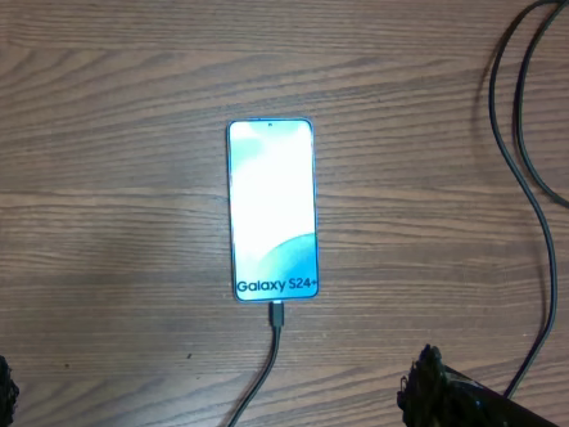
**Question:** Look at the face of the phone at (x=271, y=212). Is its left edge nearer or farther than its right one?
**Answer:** nearer

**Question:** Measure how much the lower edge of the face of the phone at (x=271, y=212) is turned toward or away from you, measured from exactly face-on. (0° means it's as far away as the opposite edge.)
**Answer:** toward by 2 deg

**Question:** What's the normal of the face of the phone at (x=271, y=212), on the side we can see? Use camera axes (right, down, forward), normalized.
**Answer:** (0.22, -0.04, -0.97)

